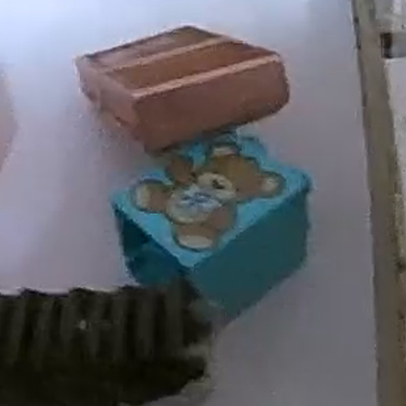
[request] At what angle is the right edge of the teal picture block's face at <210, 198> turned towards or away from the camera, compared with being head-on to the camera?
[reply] towards by 3°
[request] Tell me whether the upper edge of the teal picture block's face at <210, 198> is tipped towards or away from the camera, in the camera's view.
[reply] away
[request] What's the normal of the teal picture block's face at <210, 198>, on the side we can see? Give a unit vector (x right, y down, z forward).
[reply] (-0.05, -0.67, -0.74)
